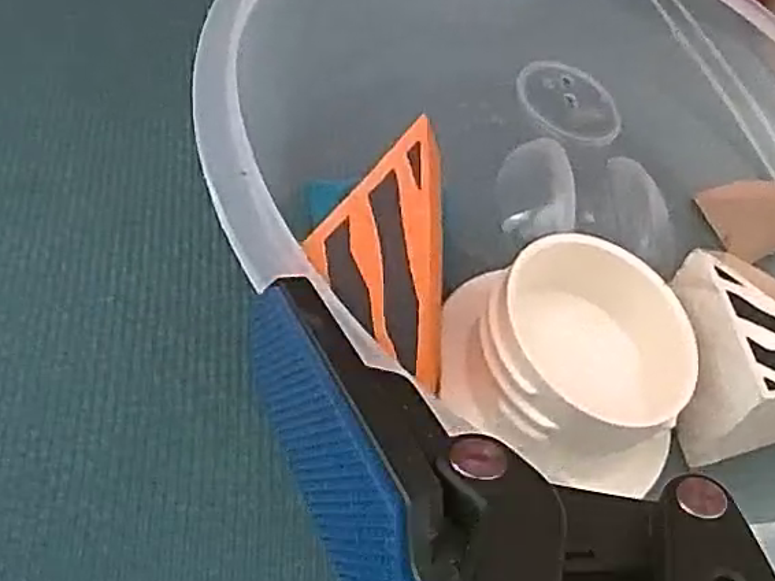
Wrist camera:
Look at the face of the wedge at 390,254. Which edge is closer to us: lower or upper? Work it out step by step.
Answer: Normal (right, down, forward): x=-0.08, y=-0.19, z=-0.98
Result: Lower
